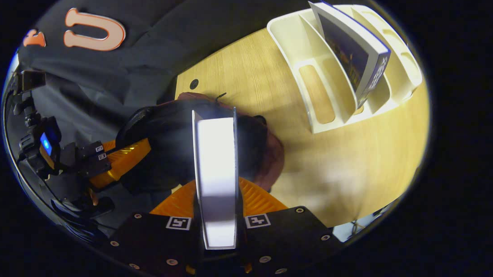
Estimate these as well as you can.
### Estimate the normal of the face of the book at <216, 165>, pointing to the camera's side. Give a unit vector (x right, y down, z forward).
[0.02, 0.00, -1.00]

